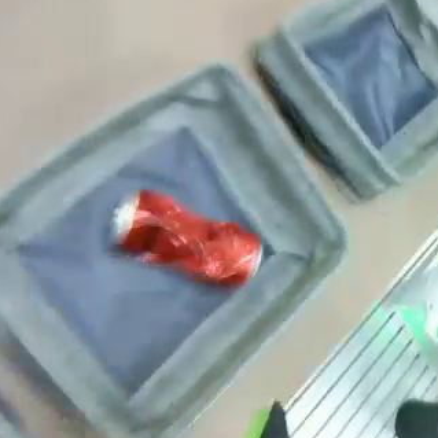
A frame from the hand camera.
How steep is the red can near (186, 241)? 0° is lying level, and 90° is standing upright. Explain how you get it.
Ends: right (259, 267); left (113, 214)
Axis, left to right (right, down, forward): (0.88, 0.35, 0.33)
Up: (0.39, -0.20, -0.90)
Result: 1°
